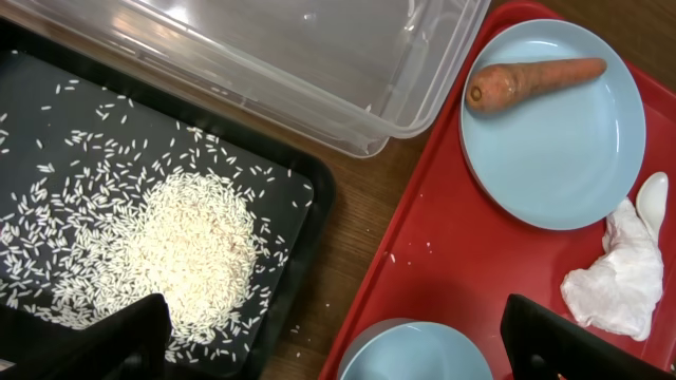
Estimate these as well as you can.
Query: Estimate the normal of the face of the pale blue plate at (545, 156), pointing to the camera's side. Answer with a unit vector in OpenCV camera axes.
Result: x=0.18, y=-0.04, z=-0.98
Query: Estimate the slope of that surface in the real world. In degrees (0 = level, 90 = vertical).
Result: 1°.
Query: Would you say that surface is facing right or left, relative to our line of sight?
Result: Right.
